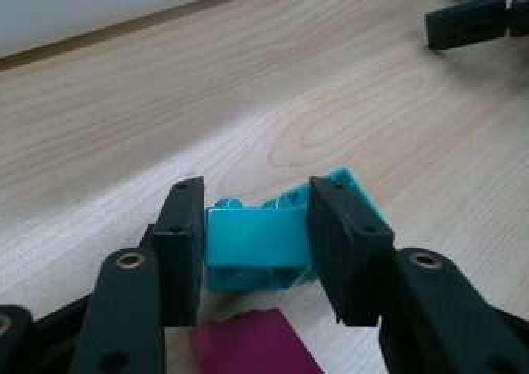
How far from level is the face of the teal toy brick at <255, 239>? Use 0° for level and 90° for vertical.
8 degrees

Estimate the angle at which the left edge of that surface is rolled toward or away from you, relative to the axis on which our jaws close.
toward me by 2 degrees

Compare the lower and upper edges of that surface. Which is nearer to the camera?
the lower edge

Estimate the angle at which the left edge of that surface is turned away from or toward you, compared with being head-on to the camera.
toward me by 7 degrees

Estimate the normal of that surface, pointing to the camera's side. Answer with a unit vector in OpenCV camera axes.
[0.14, -0.42, -0.89]

